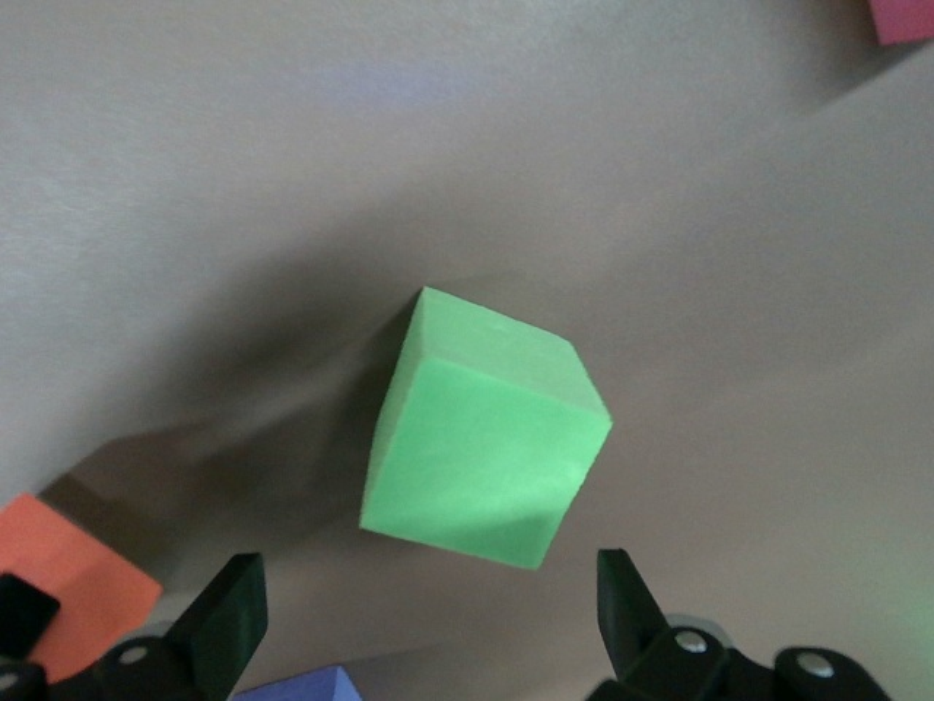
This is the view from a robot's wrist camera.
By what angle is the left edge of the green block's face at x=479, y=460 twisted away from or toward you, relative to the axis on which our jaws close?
3 degrees toward me
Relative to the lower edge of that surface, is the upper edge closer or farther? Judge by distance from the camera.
closer
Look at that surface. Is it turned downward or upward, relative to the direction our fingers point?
downward
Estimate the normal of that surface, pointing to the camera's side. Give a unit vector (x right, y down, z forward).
x=0.06, y=0.38, z=-0.92
